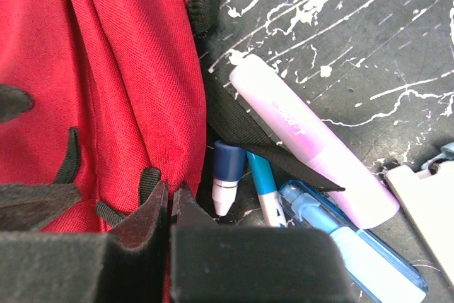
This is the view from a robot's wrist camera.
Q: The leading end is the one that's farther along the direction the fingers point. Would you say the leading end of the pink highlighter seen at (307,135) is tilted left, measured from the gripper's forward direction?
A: Yes
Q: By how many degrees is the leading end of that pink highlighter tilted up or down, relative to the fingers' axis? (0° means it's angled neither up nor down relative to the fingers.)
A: Up by 17 deg
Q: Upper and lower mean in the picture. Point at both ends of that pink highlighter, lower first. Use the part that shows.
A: (387,219) and (239,64)
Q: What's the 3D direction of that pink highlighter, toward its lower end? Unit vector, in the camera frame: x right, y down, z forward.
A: (0.61, 0.76, -0.23)
